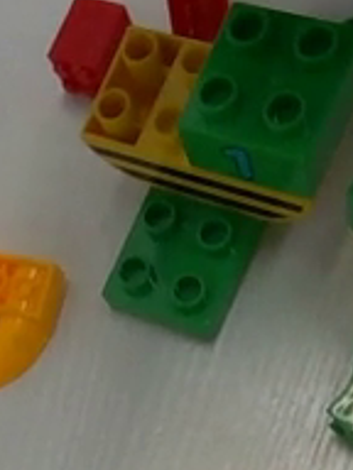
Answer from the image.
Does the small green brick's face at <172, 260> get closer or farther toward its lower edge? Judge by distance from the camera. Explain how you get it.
Normal (right, down, forward): x=-0.19, y=-0.34, z=-0.92
Result: Closer.
